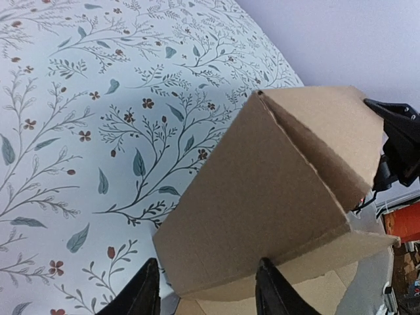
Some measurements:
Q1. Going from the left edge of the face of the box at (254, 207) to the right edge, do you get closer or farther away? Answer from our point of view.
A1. closer

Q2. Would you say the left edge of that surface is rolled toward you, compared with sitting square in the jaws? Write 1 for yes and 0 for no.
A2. 0

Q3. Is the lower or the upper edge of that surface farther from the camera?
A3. lower

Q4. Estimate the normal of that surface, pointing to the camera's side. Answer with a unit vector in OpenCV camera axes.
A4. x=-0.77, y=0.14, z=-0.62

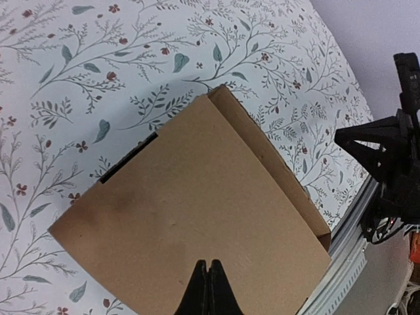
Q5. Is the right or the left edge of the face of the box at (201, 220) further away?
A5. right

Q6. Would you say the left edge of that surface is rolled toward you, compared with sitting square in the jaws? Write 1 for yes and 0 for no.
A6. 1

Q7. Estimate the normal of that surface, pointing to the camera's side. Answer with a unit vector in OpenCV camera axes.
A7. x=0.40, y=-0.15, z=-0.91

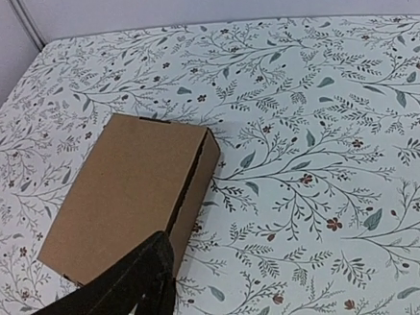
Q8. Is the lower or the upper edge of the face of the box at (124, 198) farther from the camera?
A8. upper

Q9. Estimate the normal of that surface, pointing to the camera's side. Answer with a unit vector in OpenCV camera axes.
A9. x=-0.31, y=-0.52, z=-0.79

